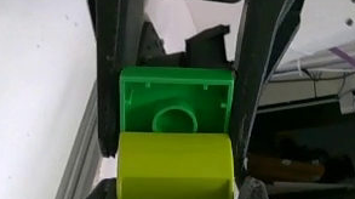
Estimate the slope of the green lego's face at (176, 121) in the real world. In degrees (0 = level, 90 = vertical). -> 75°
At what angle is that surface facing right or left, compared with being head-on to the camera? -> 2° right
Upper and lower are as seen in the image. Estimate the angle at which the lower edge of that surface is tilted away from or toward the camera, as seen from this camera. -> 27° away from the camera
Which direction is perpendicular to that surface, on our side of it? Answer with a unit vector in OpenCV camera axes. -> x=0.03, y=0.41, z=-0.91
